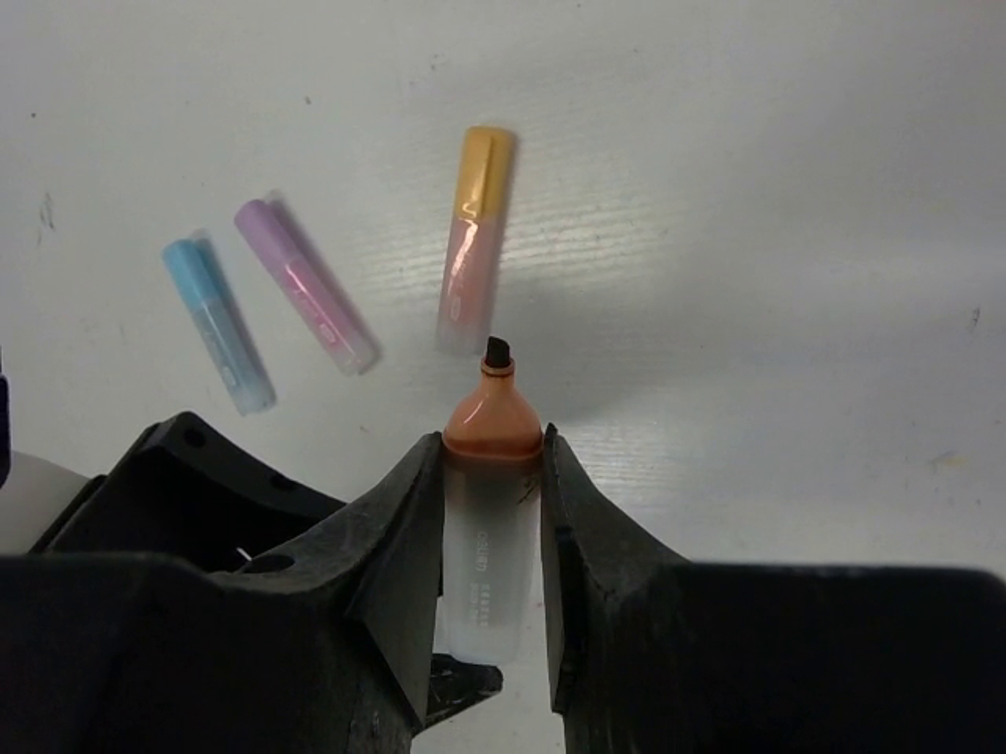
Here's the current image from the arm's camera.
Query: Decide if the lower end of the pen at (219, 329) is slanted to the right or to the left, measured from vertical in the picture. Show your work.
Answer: Ends: lower (258, 412); upper (177, 241)
Result: to the right
